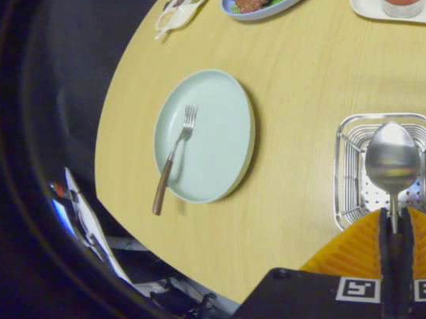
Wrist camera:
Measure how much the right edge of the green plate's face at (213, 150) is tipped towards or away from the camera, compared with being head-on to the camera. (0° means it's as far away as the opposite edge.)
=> towards the camera by 42 degrees
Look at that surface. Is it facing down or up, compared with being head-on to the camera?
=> up
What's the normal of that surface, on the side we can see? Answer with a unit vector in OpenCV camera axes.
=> x=-0.66, y=-0.12, z=-0.74
